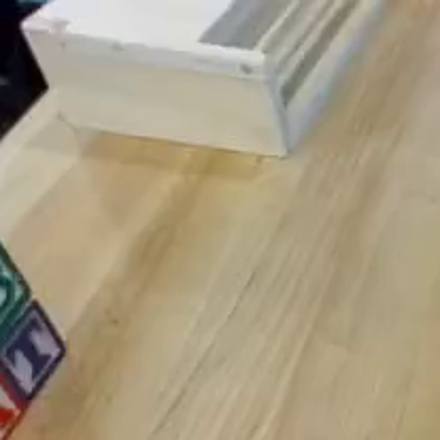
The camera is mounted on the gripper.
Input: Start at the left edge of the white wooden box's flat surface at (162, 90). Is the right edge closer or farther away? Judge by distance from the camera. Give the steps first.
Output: Normal (right, down, forward): (-0.41, 0.63, -0.66)
Result: closer
